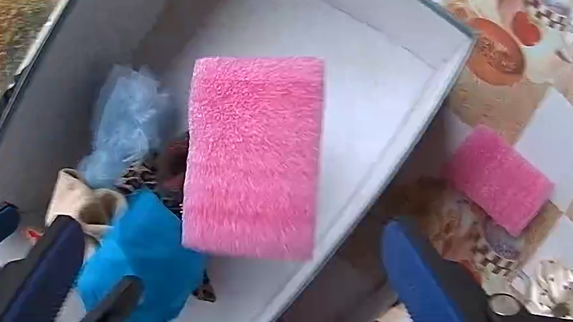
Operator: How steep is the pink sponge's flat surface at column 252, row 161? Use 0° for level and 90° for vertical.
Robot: 7 deg
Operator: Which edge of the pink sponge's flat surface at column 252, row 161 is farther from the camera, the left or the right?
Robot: Left
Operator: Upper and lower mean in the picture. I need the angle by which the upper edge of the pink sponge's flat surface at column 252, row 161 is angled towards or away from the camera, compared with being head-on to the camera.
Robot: 0 deg
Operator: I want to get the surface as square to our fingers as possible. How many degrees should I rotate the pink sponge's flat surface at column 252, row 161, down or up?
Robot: Turn it 23 deg down
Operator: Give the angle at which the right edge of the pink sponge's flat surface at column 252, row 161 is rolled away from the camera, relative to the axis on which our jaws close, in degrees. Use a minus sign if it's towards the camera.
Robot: -12
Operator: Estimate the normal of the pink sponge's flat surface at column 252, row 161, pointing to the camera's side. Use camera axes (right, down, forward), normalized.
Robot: [-0.07, 0.00, -1.00]
